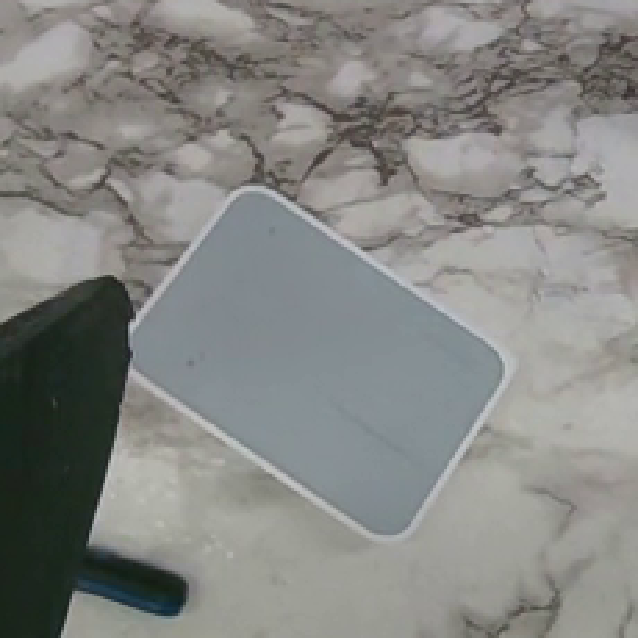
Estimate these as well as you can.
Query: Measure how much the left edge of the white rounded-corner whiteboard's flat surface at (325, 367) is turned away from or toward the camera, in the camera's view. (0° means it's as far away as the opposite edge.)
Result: 1° away
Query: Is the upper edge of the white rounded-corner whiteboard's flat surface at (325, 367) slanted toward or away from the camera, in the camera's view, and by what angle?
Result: 5° away
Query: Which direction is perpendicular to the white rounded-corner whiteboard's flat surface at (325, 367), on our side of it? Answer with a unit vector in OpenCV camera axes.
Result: (-0.02, -0.13, -0.99)
